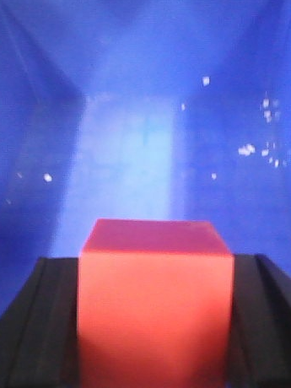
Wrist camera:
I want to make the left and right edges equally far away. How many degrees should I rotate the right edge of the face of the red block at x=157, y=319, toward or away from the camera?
Turn it 6° toward the camera.
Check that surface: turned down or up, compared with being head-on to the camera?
Down.
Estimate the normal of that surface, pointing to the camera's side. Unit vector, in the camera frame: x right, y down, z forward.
(0.07, 0.15, -0.99)
